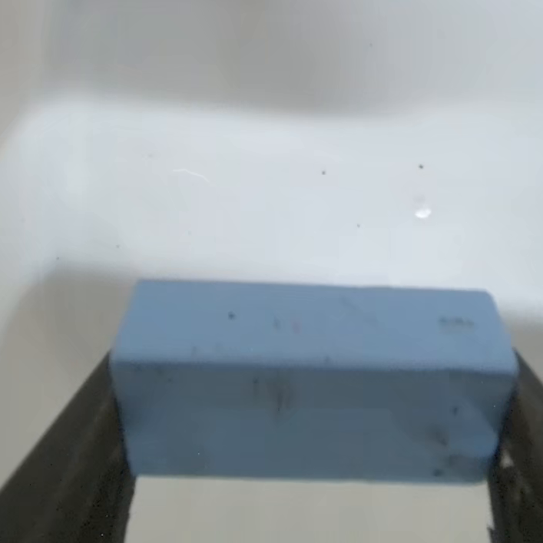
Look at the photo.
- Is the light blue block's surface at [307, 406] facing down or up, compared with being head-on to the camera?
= Down.
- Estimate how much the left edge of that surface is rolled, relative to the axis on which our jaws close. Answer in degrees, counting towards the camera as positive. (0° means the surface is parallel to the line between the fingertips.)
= 1
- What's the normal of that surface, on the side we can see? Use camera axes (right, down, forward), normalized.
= [-0.04, 0.64, -0.77]
